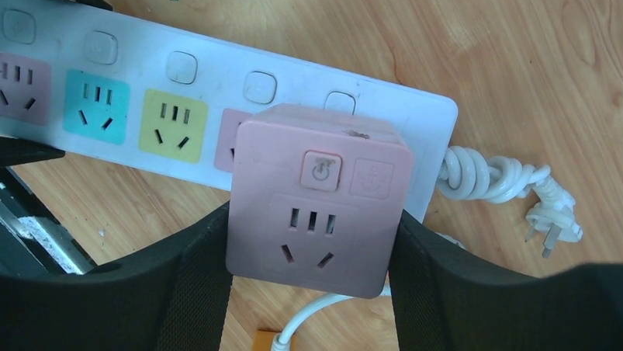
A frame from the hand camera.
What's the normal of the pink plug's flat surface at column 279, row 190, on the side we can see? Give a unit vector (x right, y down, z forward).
(-0.08, 0.24, -0.97)
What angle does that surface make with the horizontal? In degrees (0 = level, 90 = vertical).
5 degrees
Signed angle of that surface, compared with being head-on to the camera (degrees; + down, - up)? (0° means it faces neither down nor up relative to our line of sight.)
17
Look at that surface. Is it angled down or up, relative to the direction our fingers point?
up
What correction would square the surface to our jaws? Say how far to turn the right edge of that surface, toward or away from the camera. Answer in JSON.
{"turn": "away", "degrees": 2}
